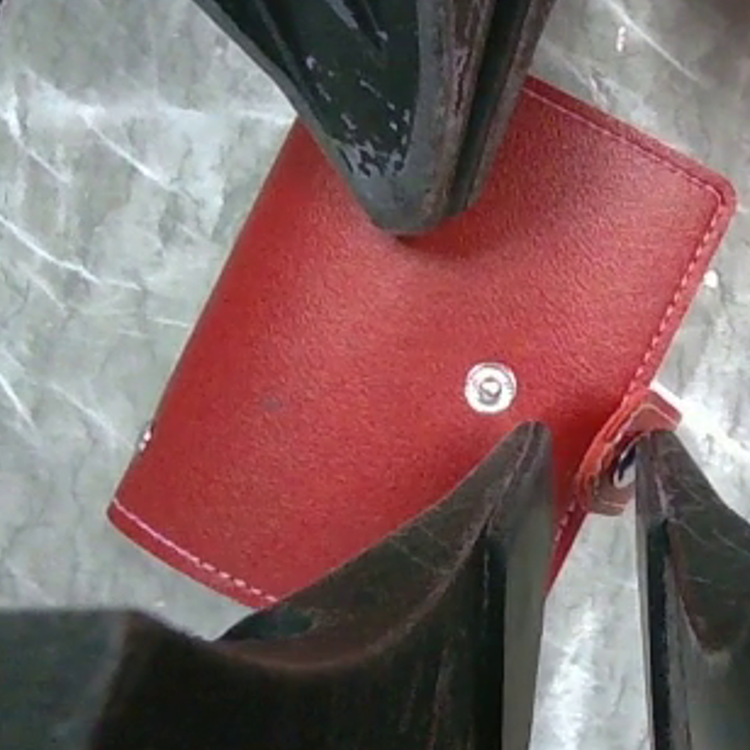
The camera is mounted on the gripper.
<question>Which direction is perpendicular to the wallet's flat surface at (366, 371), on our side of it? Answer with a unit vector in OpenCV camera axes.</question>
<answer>x=-0.25, y=0.00, z=-0.97</answer>
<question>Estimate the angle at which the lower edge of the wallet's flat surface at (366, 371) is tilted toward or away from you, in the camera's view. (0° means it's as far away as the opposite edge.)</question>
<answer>0°</answer>
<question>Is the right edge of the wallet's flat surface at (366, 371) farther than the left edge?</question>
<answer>no</answer>
